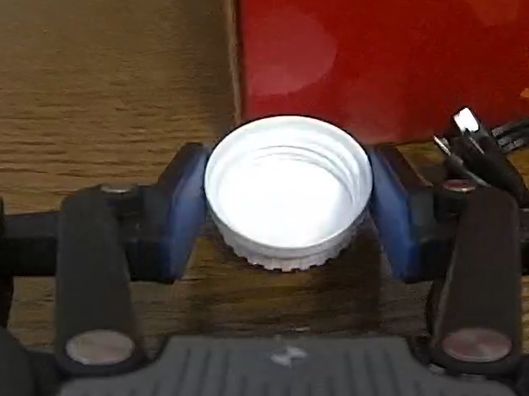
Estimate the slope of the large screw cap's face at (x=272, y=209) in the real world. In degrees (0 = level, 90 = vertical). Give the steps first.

Normal (right, down, forward): [0.04, -0.52, -0.85]
Up: [-0.01, -0.63, -0.78]
Result: 8°.

